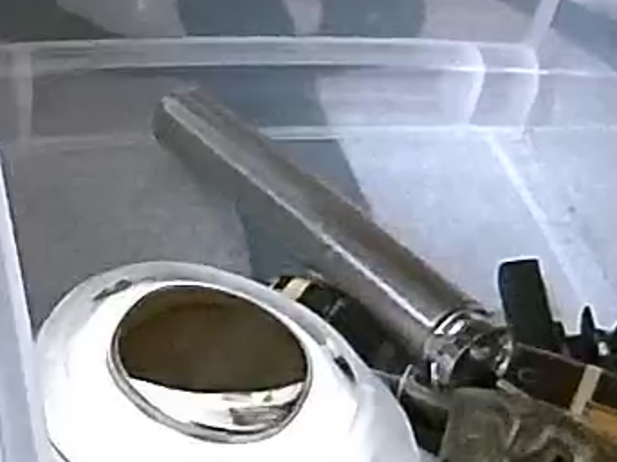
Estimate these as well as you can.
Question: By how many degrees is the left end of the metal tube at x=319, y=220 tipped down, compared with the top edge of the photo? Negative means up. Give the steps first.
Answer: Ends: left x=163, y=98; right x=471, y=348
Result: -39

